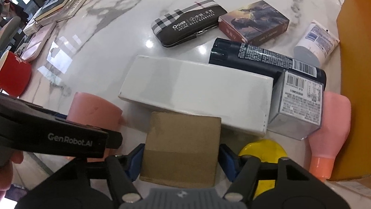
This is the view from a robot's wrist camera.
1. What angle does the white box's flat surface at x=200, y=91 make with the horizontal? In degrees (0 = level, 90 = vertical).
1 deg
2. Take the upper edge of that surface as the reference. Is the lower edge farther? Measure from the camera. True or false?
false
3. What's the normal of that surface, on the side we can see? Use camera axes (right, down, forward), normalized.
[-0.19, -0.37, -0.91]
